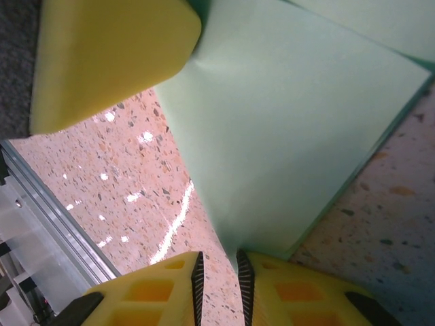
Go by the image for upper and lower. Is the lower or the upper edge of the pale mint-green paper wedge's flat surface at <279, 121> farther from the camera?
the lower edge

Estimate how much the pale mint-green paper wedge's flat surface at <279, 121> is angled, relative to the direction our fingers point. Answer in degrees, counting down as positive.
3

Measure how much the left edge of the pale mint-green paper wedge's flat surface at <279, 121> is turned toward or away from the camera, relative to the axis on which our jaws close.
37° away from the camera

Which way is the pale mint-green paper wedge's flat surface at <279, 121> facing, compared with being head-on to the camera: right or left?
left

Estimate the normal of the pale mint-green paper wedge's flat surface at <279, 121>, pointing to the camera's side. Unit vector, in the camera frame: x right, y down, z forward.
x=-0.60, y=0.39, z=-0.70

